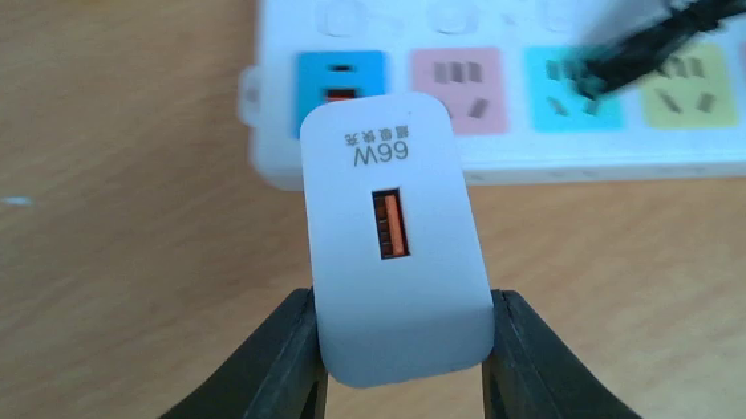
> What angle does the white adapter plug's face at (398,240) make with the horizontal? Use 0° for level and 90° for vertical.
5 degrees.
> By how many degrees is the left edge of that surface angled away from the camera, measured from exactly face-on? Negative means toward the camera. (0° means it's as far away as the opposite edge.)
-4
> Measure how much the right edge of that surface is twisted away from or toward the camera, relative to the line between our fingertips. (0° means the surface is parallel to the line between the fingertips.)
Away by 5 degrees.
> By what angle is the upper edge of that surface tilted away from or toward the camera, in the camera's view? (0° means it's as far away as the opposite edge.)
Away by 10 degrees.
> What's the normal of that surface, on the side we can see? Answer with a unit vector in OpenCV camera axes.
x=0.02, y=-0.24, z=-0.97
